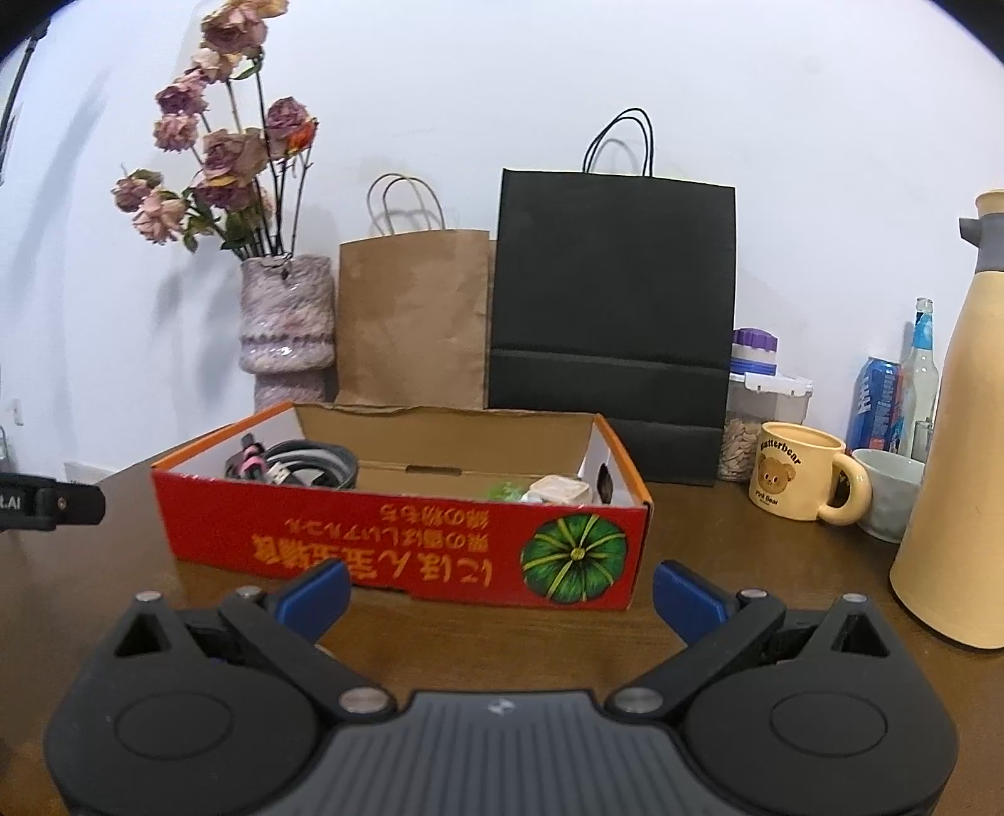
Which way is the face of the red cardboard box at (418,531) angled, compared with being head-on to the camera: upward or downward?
Down
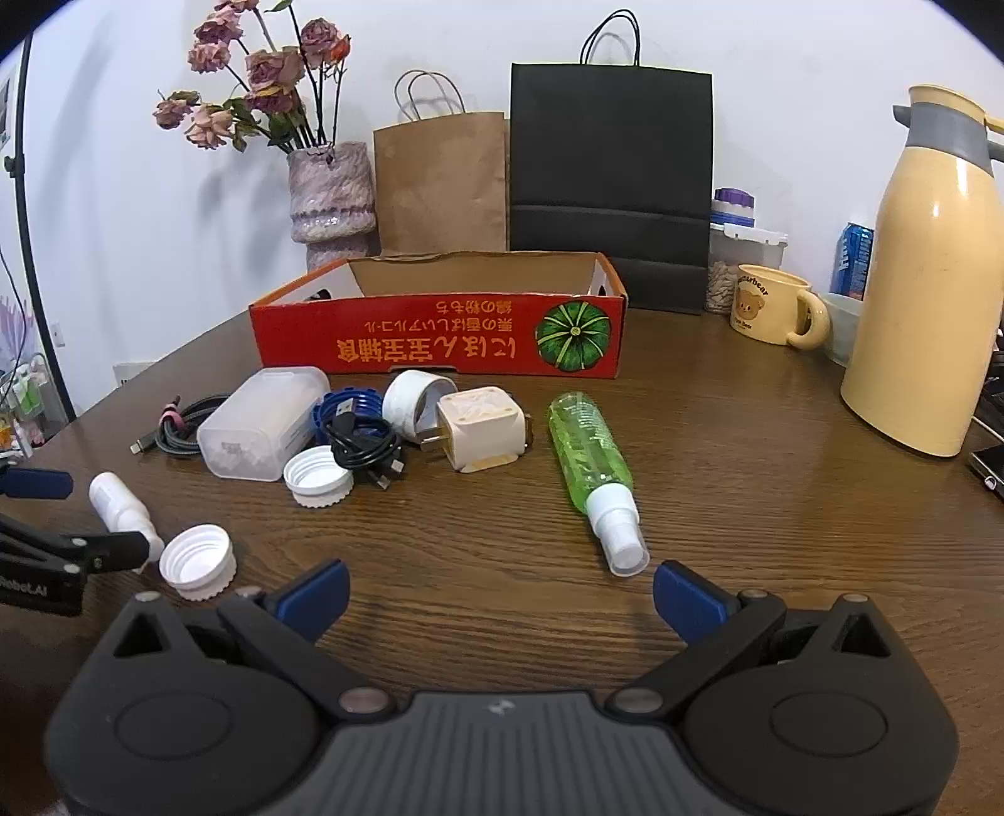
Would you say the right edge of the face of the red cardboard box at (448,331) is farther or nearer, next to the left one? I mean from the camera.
Nearer
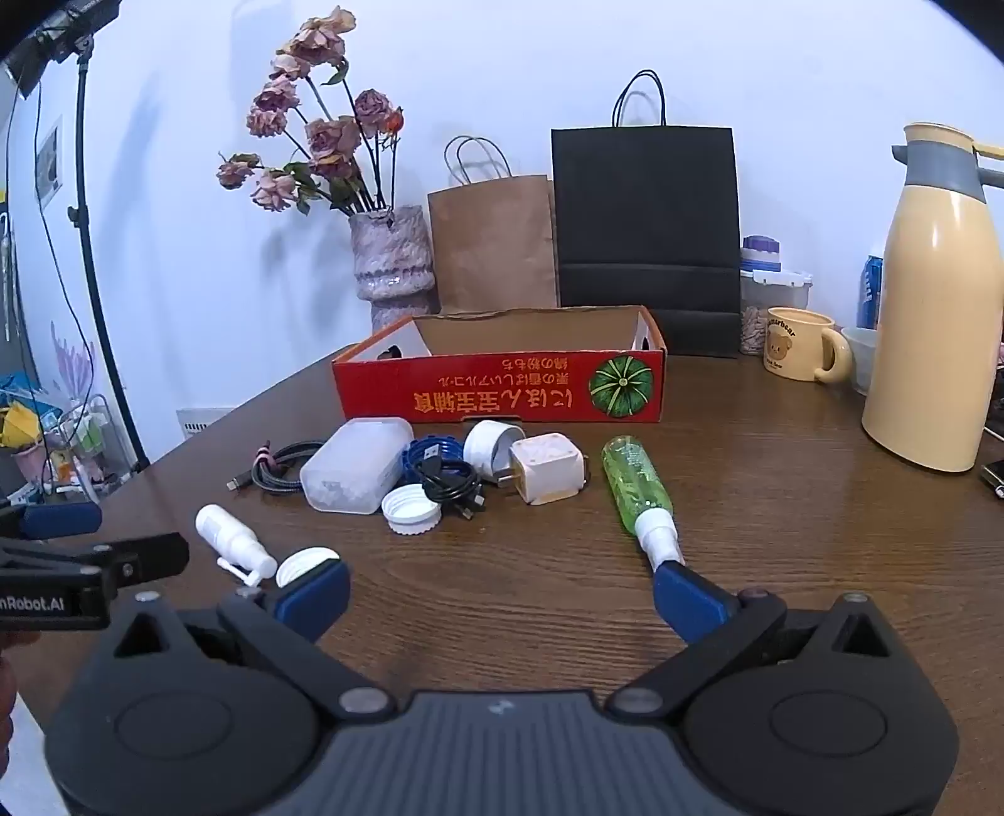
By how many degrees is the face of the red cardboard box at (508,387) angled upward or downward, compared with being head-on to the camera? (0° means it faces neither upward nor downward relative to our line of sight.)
23° down
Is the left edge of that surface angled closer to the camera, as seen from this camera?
Nope
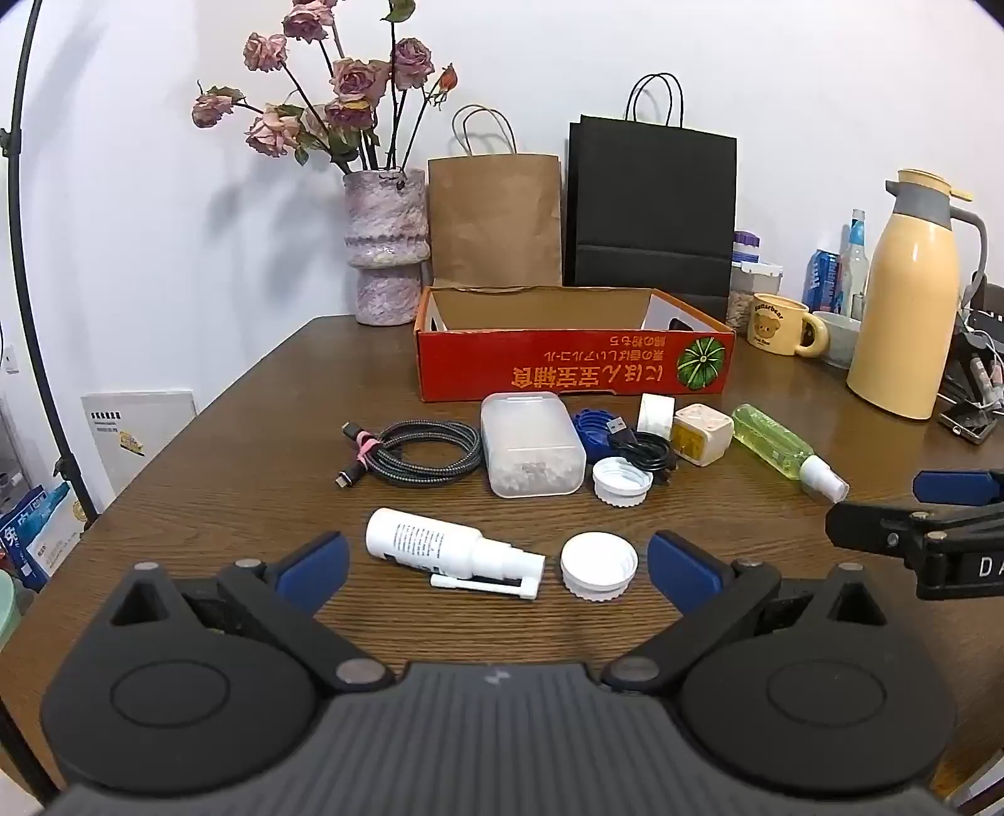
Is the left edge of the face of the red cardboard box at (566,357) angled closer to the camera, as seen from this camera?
Yep
